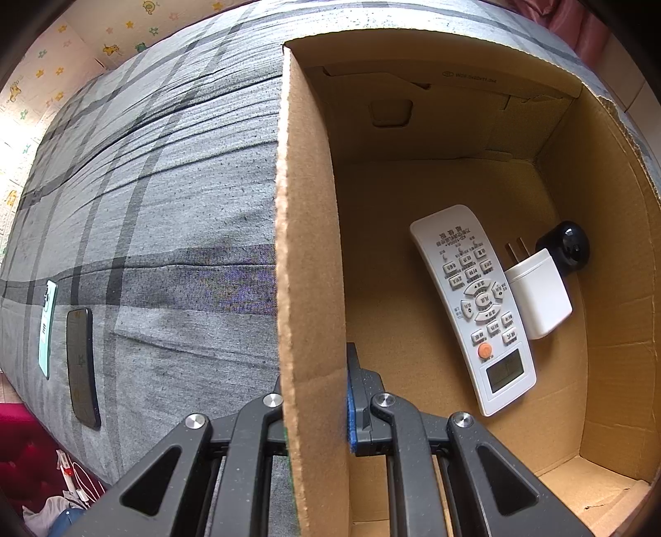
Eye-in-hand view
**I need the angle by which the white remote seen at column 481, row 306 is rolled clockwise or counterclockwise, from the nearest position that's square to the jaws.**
CCW by 25°

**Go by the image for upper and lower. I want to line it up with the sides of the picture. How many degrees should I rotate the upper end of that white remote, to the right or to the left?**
Turn it right by 21°

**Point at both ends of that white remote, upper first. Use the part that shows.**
column 435, row 210 and column 511, row 407

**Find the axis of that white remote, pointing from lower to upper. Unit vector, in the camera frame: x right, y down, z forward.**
x=-0.38, y=-0.89, z=0.23

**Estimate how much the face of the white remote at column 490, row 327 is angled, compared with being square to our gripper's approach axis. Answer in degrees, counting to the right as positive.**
-10

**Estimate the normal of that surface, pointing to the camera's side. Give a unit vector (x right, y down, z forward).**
x=-0.13, y=-0.18, z=-0.97

